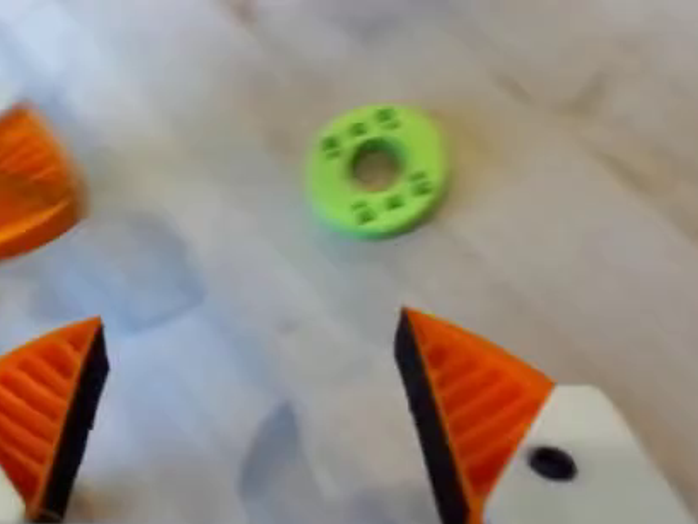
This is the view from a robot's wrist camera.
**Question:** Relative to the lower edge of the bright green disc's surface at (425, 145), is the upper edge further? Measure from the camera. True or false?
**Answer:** true

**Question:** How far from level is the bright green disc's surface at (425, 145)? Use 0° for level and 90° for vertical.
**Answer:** 1 degree

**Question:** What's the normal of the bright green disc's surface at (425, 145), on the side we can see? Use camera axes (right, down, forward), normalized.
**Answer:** x=-0.10, y=-0.26, z=-0.96

